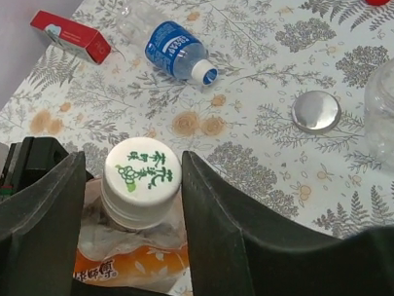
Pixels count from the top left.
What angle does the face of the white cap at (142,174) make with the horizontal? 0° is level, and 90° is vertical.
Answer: 31 deg.
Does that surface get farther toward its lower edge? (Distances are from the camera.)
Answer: No.
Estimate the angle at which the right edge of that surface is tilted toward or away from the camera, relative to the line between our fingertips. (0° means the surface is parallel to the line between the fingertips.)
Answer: Away by 4 deg.
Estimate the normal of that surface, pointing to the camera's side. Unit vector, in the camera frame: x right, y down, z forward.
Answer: (0.19, -0.51, -0.84)
